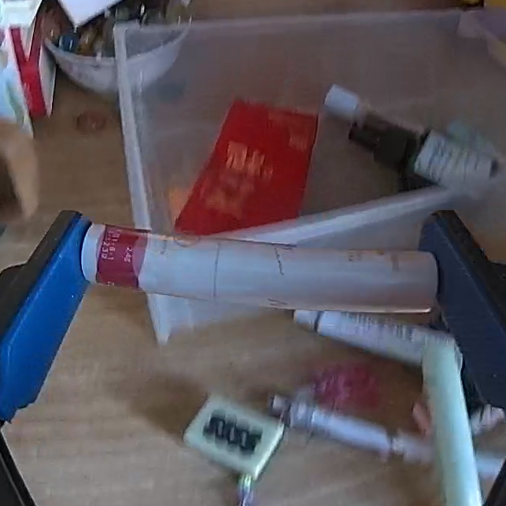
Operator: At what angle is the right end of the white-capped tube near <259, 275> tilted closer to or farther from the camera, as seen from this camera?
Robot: 0°
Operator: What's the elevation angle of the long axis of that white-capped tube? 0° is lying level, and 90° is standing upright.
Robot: 2°
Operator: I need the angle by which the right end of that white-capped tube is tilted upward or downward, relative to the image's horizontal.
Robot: down by 5°
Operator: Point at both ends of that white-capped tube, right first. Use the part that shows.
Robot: <437, 283> and <82, 250>
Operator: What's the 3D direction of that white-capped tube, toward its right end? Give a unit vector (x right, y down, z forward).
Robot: x=0.99, y=0.10, z=-0.02
